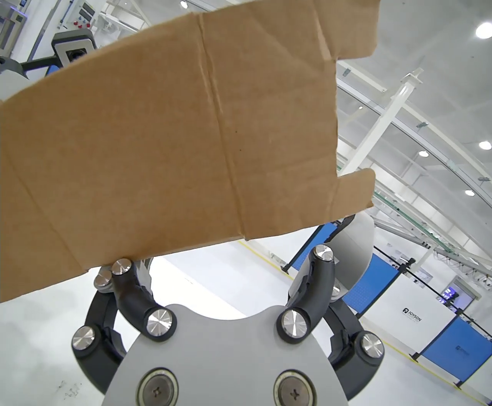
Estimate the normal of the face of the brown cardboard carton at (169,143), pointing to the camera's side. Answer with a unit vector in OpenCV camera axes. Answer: (0.07, 0.40, -0.91)
